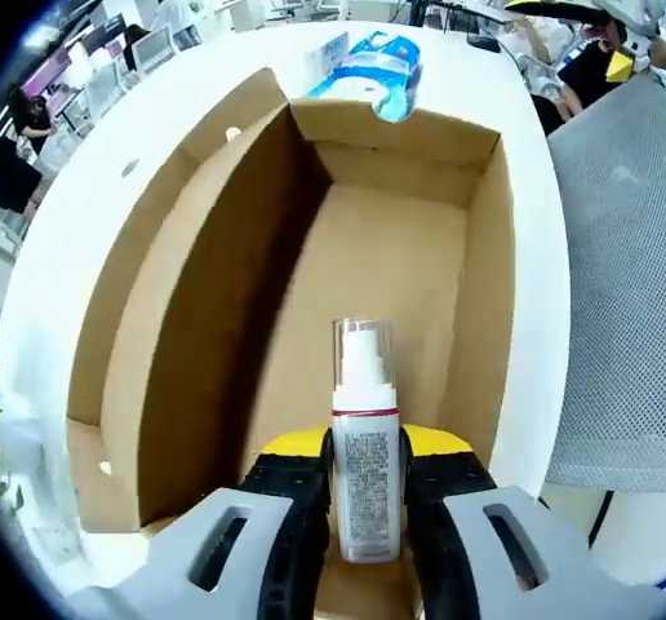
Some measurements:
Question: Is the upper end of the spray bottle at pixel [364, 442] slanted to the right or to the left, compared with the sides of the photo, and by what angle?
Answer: 3° left

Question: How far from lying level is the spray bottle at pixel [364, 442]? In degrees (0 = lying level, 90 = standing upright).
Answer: 2°

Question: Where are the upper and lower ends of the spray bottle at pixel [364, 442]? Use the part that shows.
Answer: [358, 318] and [372, 562]

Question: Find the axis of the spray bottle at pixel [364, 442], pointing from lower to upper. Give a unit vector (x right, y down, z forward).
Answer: [-0.01, -0.95, 0.31]

